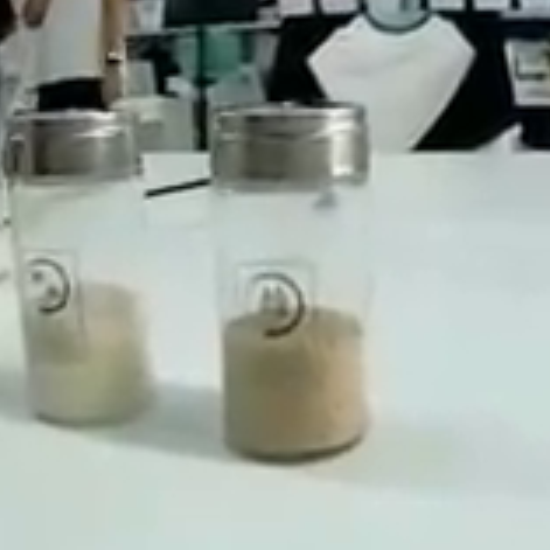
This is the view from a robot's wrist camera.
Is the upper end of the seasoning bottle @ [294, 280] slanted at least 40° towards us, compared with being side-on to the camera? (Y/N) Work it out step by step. Ends: upper [288, 104]; lower [298, 455]
Axis, lower to upper (right, down, forward): (-0.03, -0.96, -0.28)
Result: N
